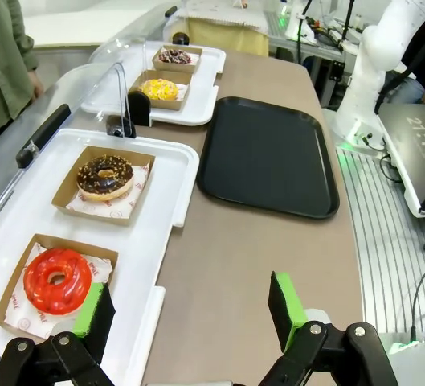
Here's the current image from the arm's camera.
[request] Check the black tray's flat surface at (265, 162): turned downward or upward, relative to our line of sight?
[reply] Upward
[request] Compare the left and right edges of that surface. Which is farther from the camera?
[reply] The right edge
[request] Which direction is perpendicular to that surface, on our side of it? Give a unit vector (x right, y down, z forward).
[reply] x=0.14, y=-0.67, z=-0.73
